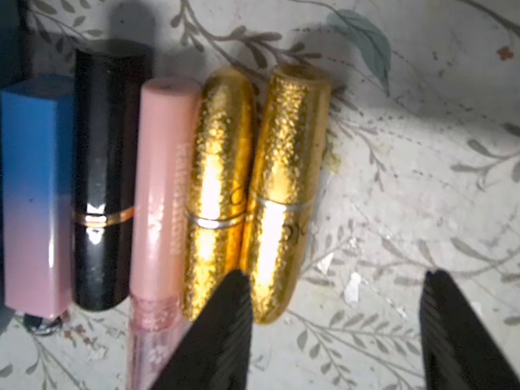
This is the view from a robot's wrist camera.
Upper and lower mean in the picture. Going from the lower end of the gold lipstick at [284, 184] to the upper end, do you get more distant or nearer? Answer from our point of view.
nearer
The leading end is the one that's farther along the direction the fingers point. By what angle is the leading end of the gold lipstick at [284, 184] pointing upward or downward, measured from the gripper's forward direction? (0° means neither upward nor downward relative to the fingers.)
up by 70°
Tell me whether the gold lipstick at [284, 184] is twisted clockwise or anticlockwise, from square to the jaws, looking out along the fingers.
clockwise
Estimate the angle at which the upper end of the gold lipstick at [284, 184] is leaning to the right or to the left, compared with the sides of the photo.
right by 7°
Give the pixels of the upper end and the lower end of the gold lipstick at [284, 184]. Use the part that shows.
[300, 65] and [266, 323]
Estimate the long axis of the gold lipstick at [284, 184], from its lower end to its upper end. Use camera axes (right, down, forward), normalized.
[0.10, -0.90, -0.43]
